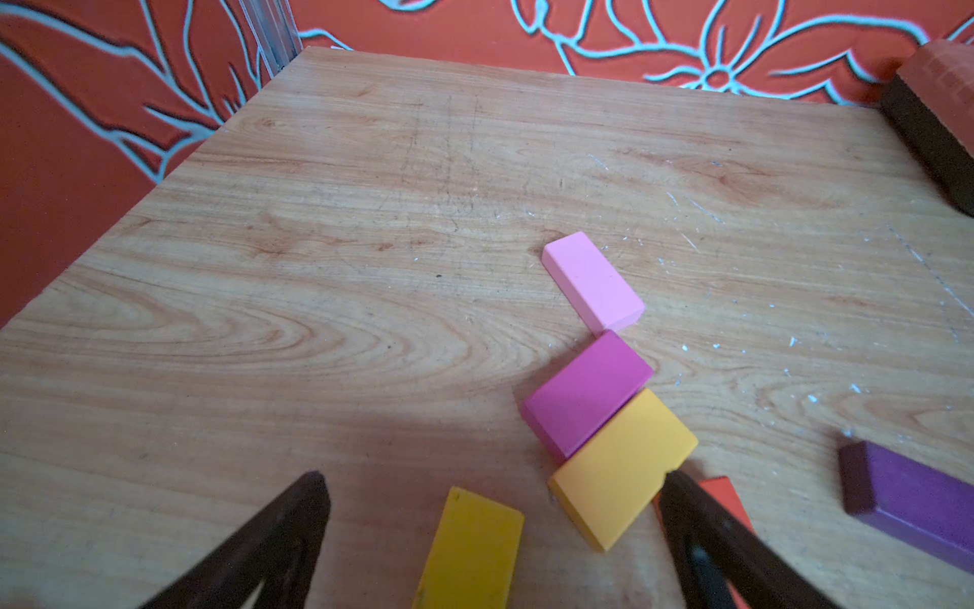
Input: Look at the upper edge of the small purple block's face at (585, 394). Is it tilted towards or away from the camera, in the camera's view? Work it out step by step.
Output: Normal (right, down, forward): [0.02, -0.57, -0.82]
Result: Away.
